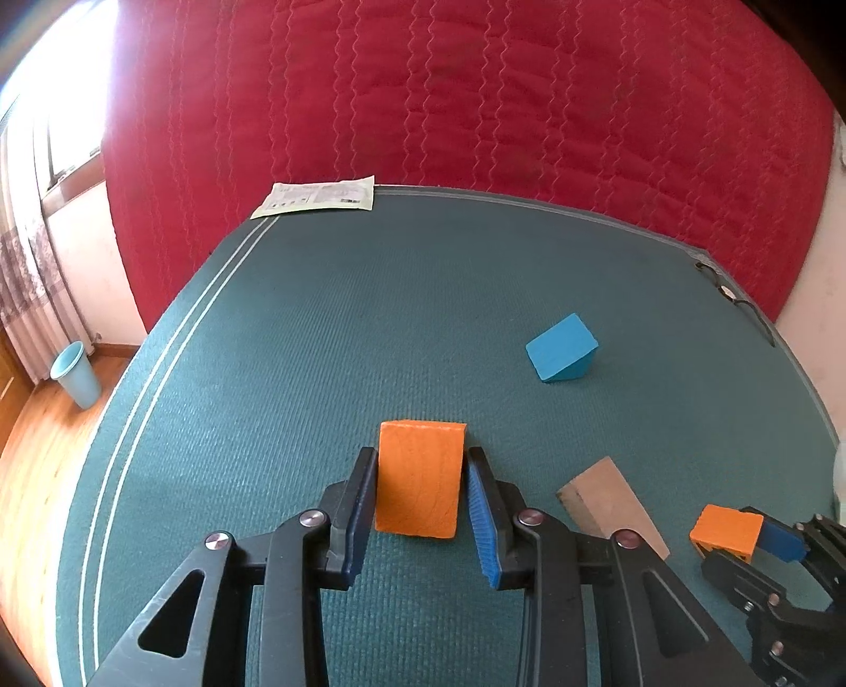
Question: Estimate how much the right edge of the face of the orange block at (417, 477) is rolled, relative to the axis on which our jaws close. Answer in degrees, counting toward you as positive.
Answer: 6

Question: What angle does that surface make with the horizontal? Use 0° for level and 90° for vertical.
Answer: 38°

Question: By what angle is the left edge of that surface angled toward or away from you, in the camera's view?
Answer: 7° away from me

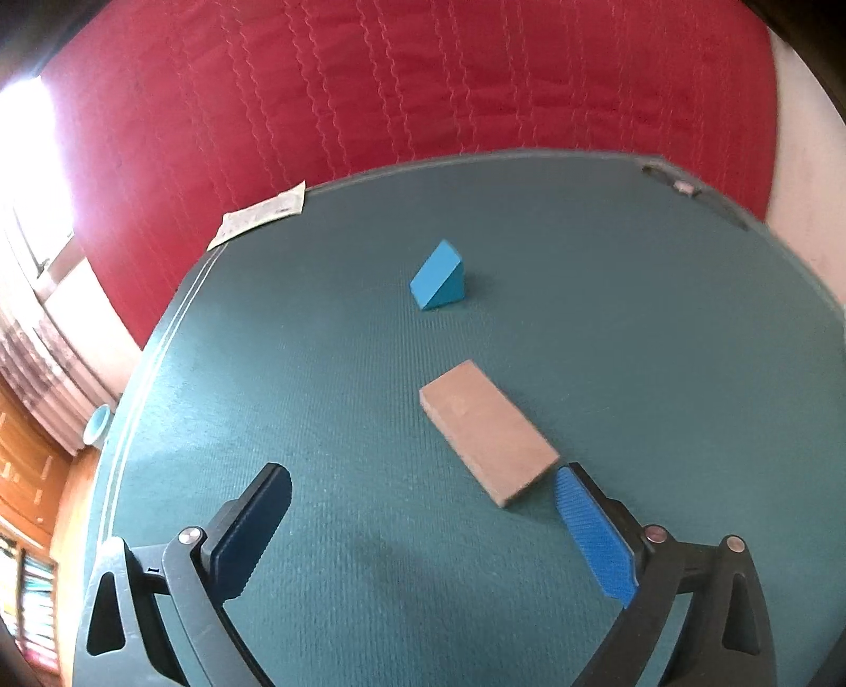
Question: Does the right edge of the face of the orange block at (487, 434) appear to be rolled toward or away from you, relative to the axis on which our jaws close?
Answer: toward me

